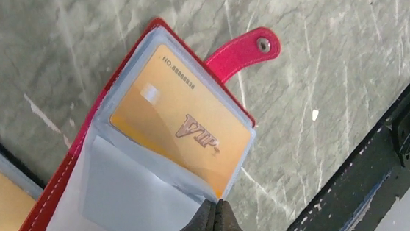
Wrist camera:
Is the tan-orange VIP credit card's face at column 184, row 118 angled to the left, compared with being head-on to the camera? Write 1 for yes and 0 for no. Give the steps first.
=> Normal (right, down, forward): (0.56, -0.11, -0.82)
Result: 0
